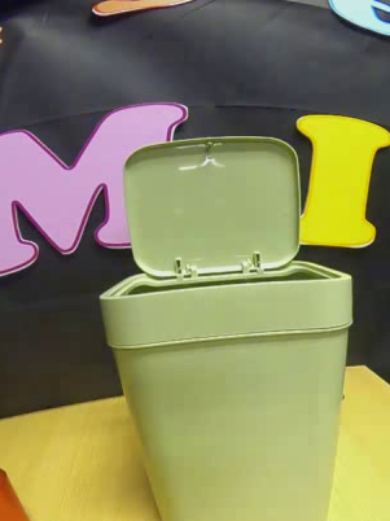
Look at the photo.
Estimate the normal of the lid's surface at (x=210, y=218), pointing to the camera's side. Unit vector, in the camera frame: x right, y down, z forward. x=0.04, y=0.08, z=-1.00
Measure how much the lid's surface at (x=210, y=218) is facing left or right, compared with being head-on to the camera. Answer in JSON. {"direction": "right", "degrees": 4}
